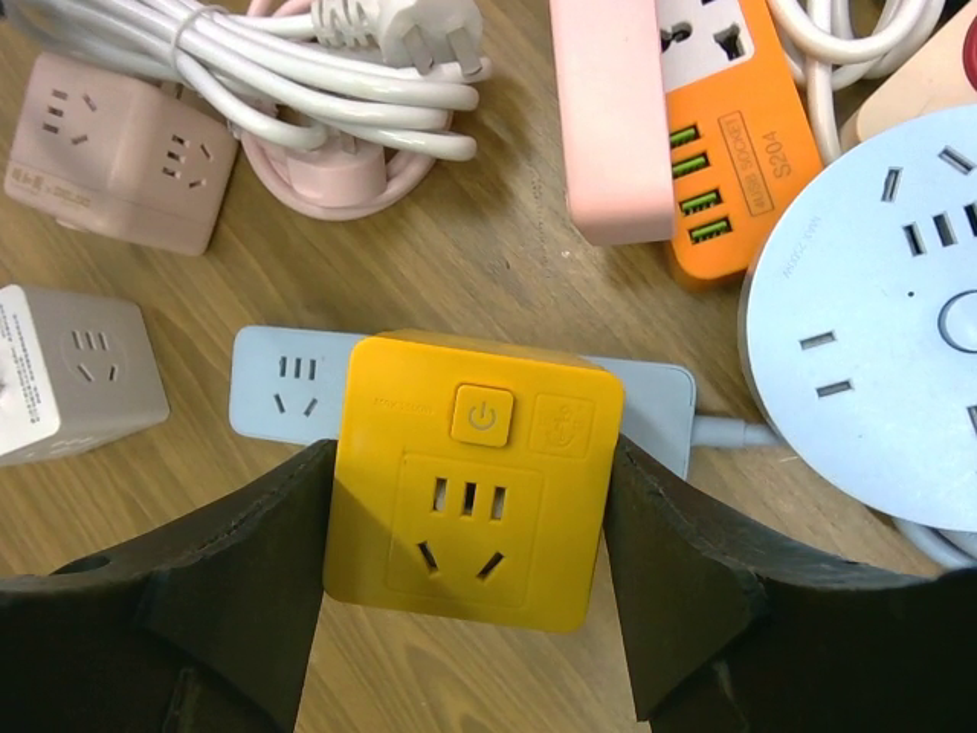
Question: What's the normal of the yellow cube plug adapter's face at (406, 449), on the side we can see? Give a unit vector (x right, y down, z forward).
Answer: [0.00, 0.04, -1.00]

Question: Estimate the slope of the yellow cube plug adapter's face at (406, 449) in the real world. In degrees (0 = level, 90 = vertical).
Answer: 15°

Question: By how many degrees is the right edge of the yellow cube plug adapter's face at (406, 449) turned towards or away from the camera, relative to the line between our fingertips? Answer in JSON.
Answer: {"direction": "none", "degrees": 0}

